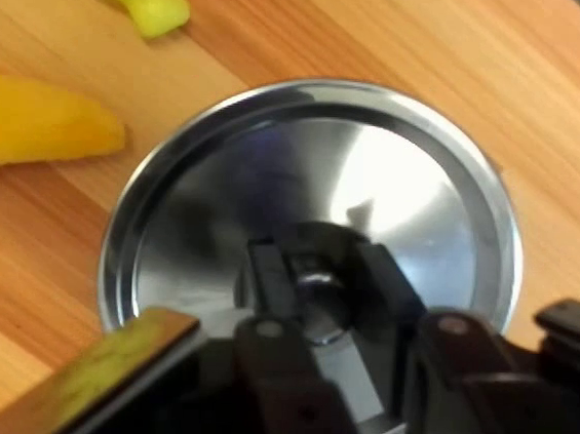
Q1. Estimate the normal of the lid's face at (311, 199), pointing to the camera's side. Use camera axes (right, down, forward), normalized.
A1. x=0.09, y=0.29, z=-0.95

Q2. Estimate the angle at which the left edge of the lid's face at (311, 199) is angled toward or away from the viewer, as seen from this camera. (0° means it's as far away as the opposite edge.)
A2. 7° toward

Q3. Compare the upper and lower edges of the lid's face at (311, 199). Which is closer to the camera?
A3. Upper

